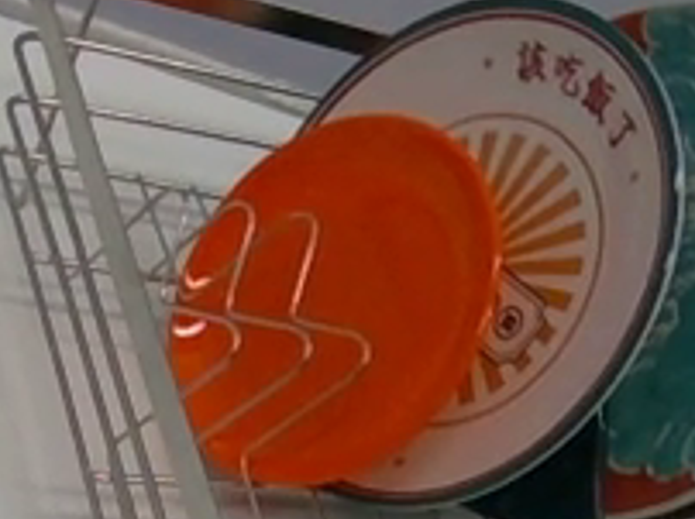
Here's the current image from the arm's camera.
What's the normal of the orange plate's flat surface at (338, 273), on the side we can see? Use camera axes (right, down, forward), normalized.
(-0.49, -0.33, -0.81)
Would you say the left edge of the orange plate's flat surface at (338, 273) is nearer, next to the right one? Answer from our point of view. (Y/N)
N
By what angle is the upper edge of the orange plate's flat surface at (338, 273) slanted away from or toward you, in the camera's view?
away from me by 22 degrees
